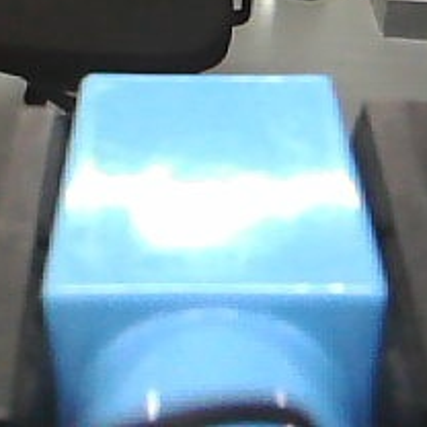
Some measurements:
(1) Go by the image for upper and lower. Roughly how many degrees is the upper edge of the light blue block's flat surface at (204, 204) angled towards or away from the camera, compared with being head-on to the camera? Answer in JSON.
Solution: {"direction": "away", "degrees": 48}
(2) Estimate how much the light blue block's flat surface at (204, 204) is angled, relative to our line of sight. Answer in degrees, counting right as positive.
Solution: 2
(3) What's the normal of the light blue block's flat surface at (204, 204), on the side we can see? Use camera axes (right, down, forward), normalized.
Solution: (0.02, -0.74, -0.67)
